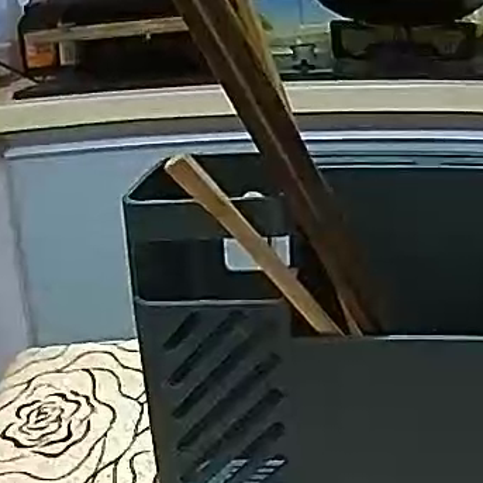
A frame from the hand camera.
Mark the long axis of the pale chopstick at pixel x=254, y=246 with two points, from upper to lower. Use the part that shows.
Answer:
x=173, y=155 and x=335, y=338
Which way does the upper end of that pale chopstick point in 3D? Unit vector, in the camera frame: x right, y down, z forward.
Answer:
(-0.62, -0.69, -0.37)
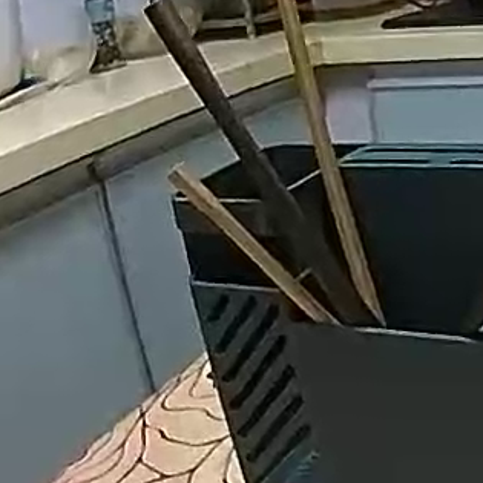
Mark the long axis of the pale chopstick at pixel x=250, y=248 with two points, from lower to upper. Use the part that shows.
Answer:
x=330, y=326 and x=173, y=168
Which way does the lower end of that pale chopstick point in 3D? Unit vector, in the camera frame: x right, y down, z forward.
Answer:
(0.71, 0.69, 0.09)
